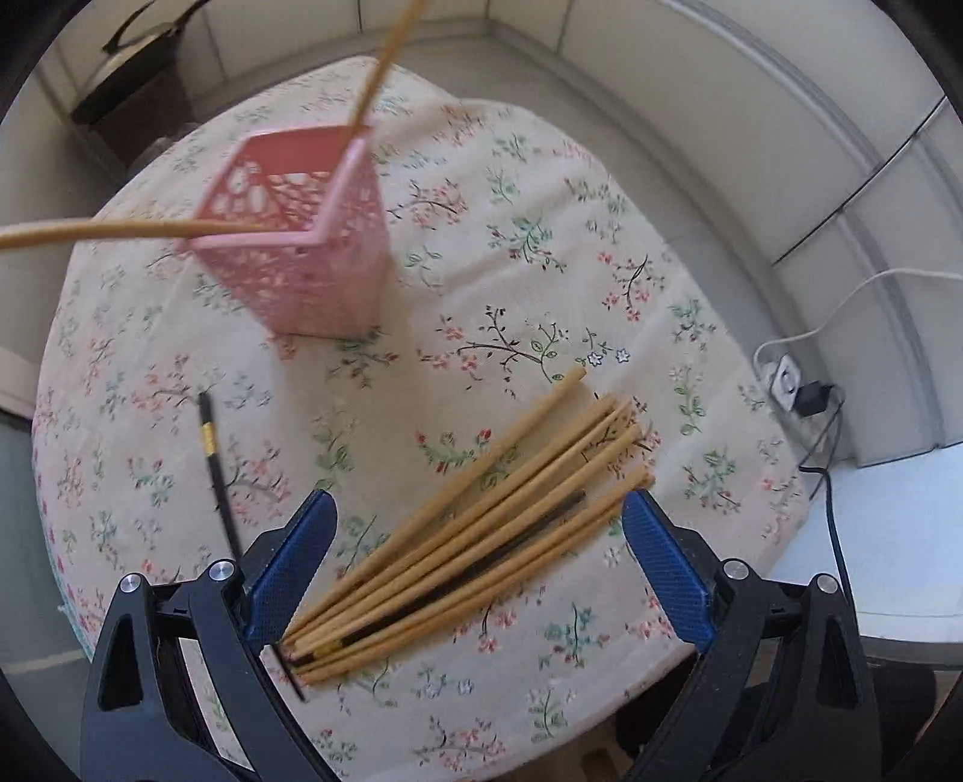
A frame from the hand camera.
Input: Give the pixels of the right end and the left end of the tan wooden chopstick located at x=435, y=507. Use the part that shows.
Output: x=583, y=366 and x=281, y=636
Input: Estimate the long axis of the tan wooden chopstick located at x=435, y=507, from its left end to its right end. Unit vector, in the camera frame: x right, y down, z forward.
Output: [0.73, -0.65, 0.23]
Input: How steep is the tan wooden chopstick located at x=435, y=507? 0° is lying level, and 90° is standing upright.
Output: 1 deg
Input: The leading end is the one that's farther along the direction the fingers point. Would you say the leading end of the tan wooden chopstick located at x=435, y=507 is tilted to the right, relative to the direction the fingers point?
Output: yes
